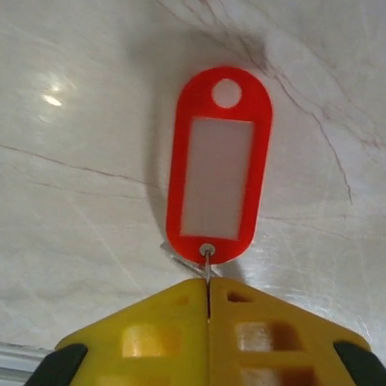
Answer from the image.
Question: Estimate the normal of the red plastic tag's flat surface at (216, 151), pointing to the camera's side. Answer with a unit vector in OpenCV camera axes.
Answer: (-0.02, 0.60, -0.80)

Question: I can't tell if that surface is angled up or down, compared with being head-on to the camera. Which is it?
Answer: Down.

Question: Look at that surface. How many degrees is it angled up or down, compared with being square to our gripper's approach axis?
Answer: Down by 5°.

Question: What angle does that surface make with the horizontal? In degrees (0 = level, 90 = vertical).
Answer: 2°.

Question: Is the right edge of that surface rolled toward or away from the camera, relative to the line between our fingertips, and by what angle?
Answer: 0°.

